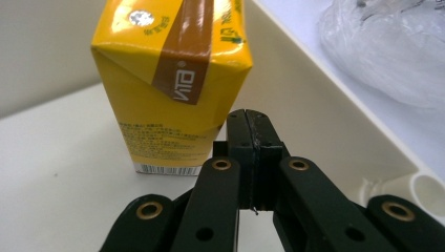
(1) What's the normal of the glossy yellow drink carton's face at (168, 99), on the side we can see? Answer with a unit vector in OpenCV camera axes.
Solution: [0.01, 0.88, -0.47]
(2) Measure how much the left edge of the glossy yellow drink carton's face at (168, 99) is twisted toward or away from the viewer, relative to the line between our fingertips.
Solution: Toward by 1°.
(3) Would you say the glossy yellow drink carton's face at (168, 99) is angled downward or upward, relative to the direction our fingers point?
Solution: Down.
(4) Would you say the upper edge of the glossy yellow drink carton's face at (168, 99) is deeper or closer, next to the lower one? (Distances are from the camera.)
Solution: Closer.
